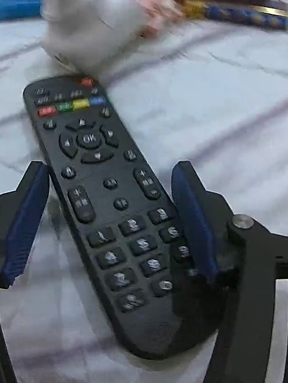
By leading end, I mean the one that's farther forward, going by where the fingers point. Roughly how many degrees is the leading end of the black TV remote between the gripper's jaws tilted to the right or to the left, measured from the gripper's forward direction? 23° to the left
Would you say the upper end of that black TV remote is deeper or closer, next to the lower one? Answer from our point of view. deeper
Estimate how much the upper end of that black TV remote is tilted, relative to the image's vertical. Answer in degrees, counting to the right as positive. -24
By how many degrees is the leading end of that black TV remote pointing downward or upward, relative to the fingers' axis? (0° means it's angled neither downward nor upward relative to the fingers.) 29° upward
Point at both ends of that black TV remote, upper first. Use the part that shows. (58, 72) and (182, 351)
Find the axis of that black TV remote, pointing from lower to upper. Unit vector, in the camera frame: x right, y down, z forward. [-0.42, -0.82, 0.38]
